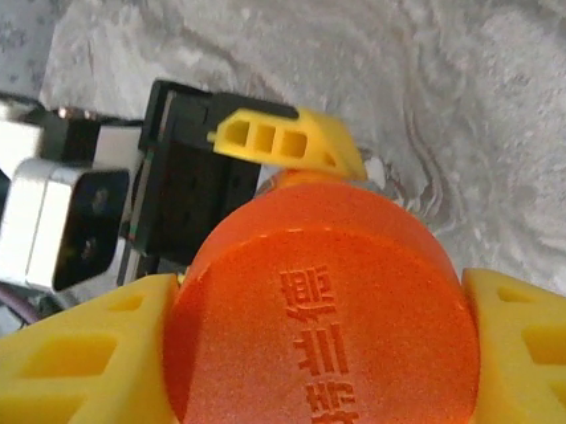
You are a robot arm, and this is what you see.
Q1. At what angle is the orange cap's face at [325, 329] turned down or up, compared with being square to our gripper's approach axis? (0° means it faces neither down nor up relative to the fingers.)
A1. Up by 18 degrees

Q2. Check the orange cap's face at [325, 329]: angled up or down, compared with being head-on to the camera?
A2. Down

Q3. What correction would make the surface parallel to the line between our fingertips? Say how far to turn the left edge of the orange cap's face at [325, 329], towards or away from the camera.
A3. Turn it towards the camera by 2 degrees

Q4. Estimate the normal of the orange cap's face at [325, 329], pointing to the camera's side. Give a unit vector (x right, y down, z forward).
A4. (-0.08, 0.32, -0.94)

